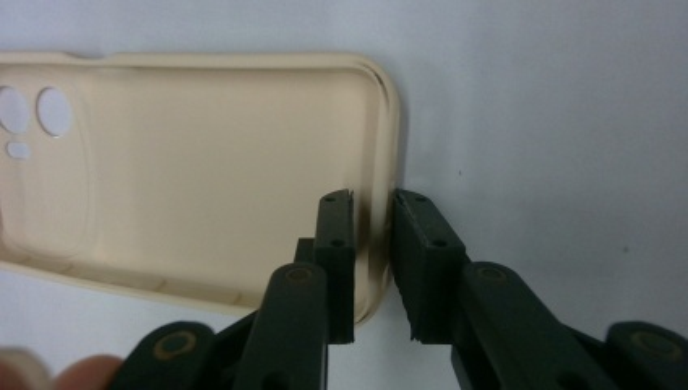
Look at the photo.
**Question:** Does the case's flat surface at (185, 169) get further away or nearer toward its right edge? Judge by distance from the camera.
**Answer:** nearer

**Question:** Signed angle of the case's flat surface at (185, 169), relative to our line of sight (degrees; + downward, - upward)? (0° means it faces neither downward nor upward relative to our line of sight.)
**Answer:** 9

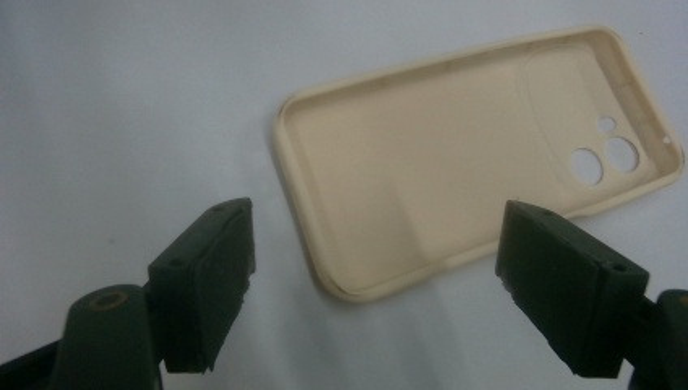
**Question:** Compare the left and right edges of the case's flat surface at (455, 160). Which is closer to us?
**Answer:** the left edge

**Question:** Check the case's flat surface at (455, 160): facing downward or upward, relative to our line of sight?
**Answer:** upward

